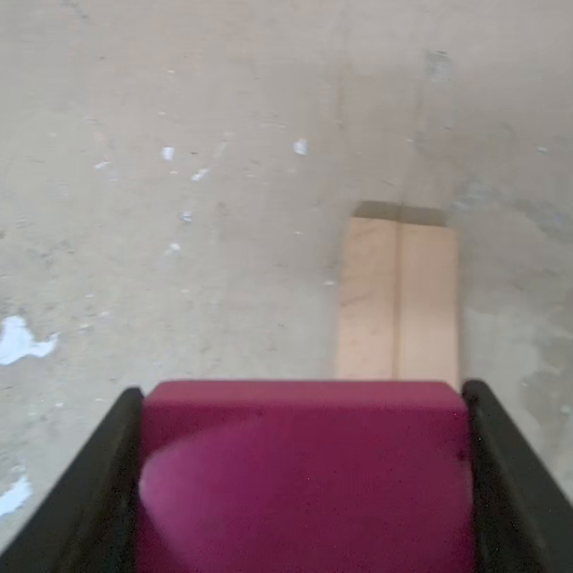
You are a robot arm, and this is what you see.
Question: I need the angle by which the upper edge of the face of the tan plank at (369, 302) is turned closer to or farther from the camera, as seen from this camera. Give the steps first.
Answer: Normal (right, down, forward): [-0.14, -0.13, -0.98]
Result: Farther by 6°

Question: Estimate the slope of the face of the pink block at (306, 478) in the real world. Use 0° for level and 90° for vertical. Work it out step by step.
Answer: Normal (right, down, forward): [-0.05, -0.07, -1.00]
Up: [-0.12, -0.11, -0.99]
Result: 4°

